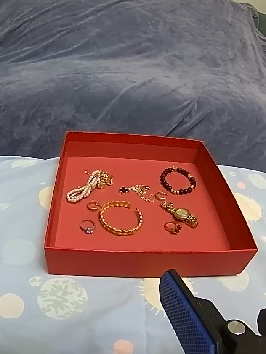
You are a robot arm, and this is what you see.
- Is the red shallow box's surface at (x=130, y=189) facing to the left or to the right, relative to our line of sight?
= right
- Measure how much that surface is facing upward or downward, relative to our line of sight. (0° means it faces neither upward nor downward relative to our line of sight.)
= up by 50°
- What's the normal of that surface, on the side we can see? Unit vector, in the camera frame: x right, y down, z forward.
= (0.14, -0.79, -0.60)
